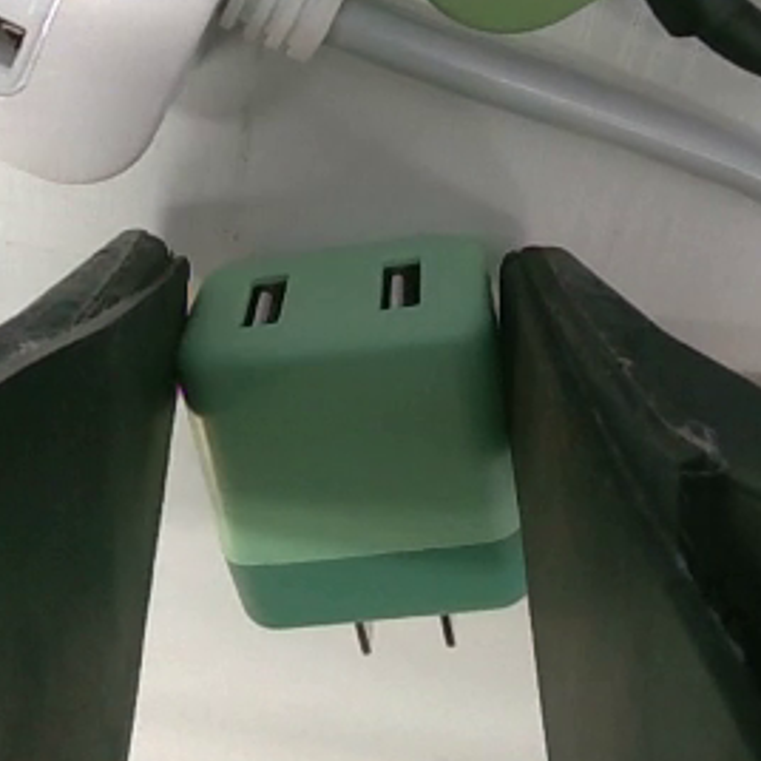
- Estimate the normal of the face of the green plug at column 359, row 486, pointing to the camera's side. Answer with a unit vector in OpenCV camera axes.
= (-0.05, 0.58, -0.81)
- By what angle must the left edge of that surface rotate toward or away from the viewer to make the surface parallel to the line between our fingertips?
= turn it 3 degrees toward the viewer
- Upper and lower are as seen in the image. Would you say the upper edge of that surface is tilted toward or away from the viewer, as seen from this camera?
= toward the viewer
